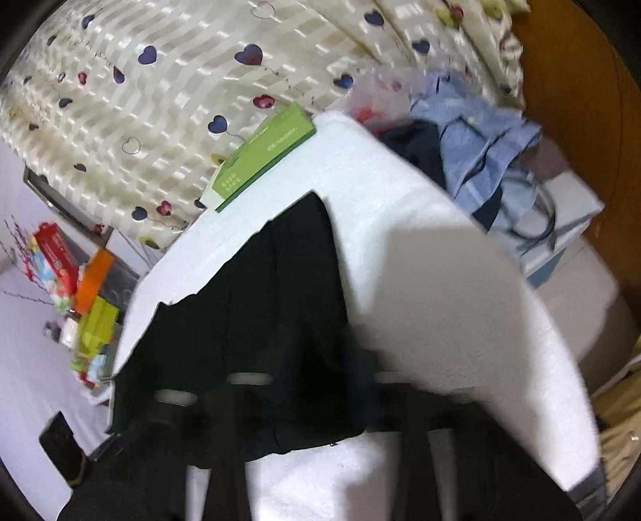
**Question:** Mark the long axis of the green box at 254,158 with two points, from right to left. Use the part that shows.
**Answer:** 304,112 and 207,208

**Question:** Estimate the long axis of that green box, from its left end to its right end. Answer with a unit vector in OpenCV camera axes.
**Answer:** (0.76, -0.60, -0.26)

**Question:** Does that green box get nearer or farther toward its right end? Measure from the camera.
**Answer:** Nearer

